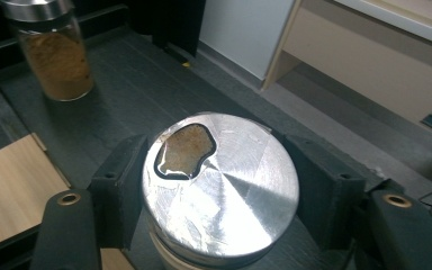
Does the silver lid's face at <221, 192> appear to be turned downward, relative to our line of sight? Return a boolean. false
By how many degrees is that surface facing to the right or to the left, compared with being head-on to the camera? 6 degrees right
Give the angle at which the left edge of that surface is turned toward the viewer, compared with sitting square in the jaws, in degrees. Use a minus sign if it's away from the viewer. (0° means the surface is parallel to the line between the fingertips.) -1
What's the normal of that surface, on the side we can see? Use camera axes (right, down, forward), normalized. [0.07, -0.57, -0.82]
